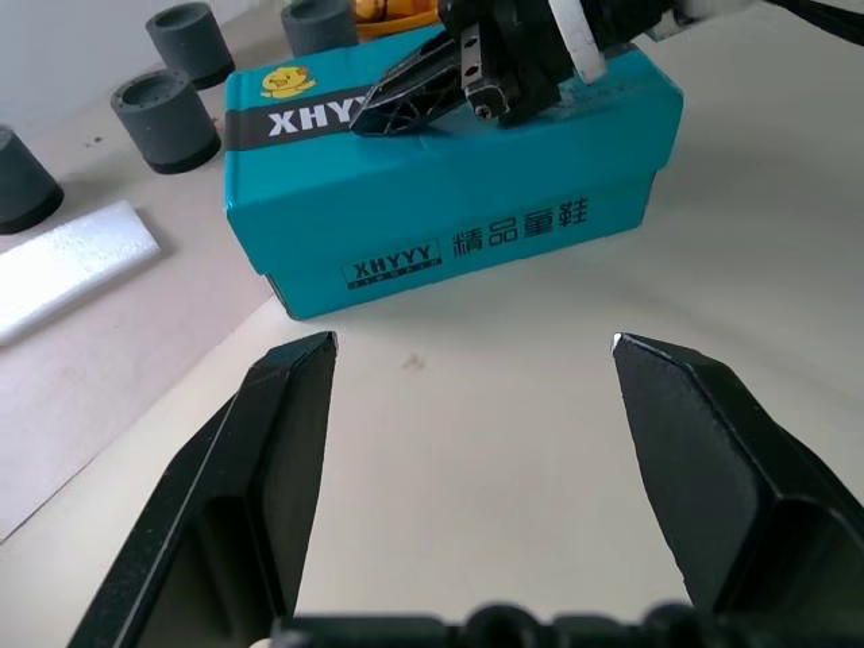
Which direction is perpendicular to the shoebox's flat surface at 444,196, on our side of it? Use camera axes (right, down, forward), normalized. [0.24, 0.76, -0.61]
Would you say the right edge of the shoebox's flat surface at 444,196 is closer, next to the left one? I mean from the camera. nope
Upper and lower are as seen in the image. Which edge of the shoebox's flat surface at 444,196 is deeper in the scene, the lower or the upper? lower
